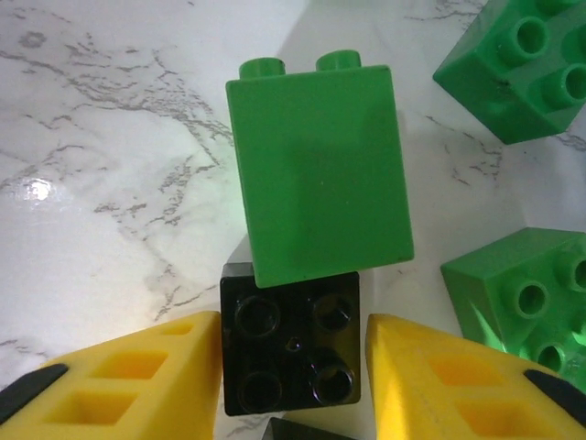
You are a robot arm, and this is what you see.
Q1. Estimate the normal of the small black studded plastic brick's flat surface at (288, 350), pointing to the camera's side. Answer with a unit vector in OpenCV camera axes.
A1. x=0.13, y=0.12, z=-0.98

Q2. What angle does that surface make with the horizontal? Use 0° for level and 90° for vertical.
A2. 4 deg

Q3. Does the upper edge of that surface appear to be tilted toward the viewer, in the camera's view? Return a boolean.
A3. true

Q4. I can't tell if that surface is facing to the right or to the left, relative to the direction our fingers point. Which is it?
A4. right

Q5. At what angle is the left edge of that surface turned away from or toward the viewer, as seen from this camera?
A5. toward by 8 deg

